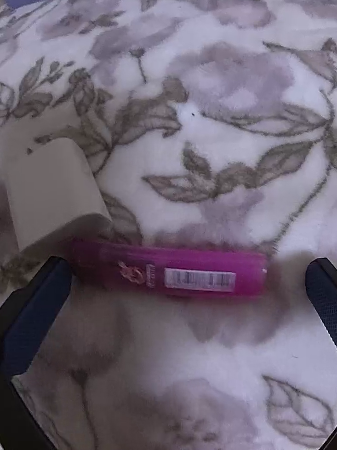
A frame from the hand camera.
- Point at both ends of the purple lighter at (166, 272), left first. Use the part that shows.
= (68, 258) and (266, 278)
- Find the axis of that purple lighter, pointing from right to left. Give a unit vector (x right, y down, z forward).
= (-0.98, -0.07, 0.17)
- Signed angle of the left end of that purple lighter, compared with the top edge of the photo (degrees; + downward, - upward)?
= -6
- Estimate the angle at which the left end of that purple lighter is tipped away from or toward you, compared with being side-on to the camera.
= away from me by 10 deg
